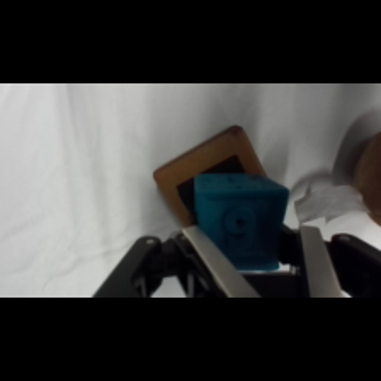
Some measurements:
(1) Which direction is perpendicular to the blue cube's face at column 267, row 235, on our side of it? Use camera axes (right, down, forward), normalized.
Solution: x=0.00, y=0.21, z=-0.98
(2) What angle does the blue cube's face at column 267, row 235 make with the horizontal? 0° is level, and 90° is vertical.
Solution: 2 degrees
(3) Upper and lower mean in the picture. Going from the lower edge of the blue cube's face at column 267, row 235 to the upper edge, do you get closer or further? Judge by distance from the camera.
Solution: closer
